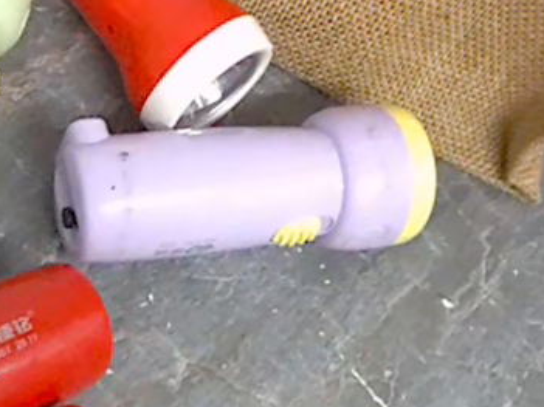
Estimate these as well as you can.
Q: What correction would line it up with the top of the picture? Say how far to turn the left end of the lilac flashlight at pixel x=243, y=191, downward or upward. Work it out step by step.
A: Ends: left x=55, y=203; right x=436, y=178
Result: Turn it up by 4°
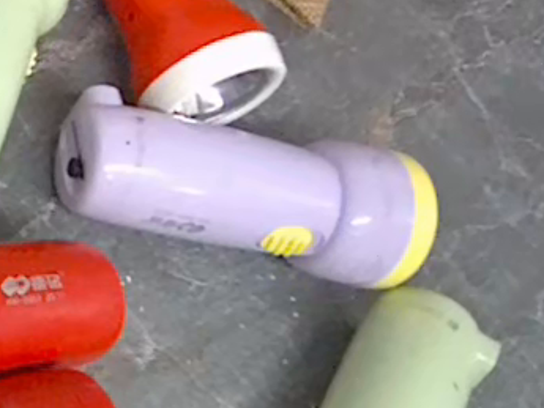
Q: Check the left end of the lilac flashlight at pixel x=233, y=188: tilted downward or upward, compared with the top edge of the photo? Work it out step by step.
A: Ends: left x=56, y=146; right x=433, y=235
Result: Up
